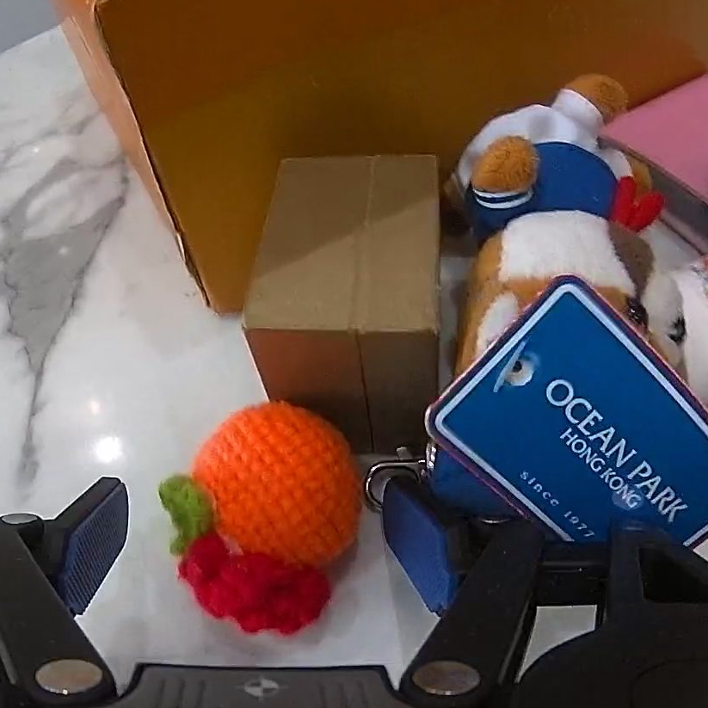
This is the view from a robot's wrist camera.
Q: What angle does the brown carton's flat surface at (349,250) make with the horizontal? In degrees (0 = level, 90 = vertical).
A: 2 degrees
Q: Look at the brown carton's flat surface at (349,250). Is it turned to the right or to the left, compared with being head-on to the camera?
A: left
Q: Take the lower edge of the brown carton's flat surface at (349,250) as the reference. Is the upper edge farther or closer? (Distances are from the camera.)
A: farther
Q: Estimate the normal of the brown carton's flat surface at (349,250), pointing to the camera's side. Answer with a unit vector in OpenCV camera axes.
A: x=-0.11, y=-0.53, z=-0.84
